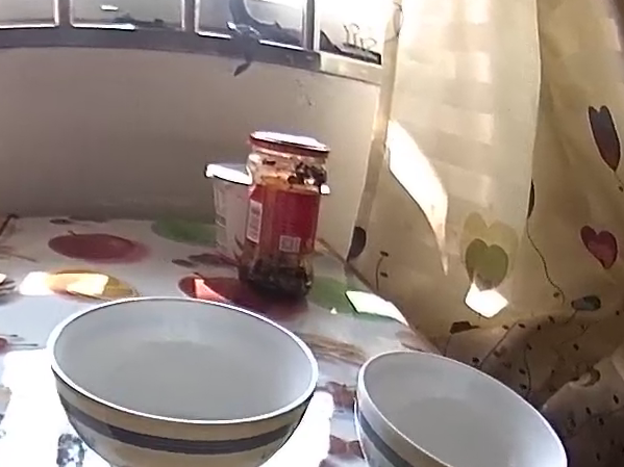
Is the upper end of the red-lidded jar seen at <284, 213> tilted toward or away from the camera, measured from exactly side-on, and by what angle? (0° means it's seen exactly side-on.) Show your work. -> Ends: upper <292, 134>; lower <273, 292>
Axis, lower to upper (right, down, forward): x=0.19, y=-0.96, z=-0.21
Result: toward the camera by 11°
